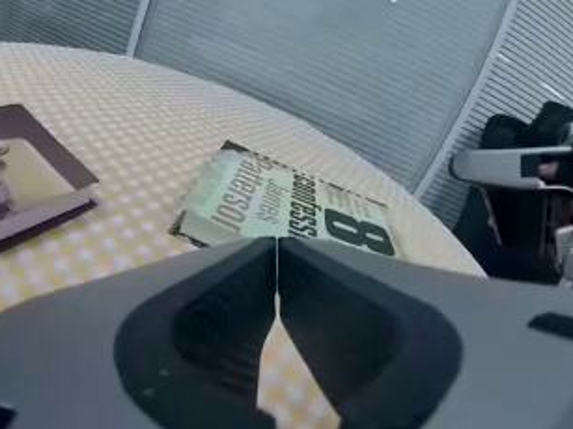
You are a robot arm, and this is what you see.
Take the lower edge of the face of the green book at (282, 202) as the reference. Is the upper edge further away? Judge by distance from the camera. yes
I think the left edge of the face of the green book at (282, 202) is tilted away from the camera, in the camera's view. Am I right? no
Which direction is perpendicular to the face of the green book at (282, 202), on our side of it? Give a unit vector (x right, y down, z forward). x=0.39, y=-0.73, z=-0.56
